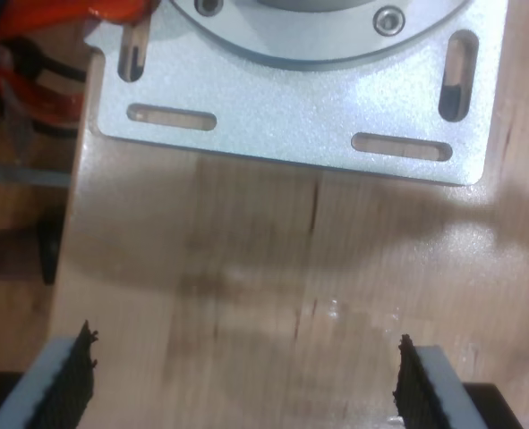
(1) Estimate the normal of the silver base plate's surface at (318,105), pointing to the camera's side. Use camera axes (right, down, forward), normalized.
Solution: x=-0.07, y=0.02, z=-1.00
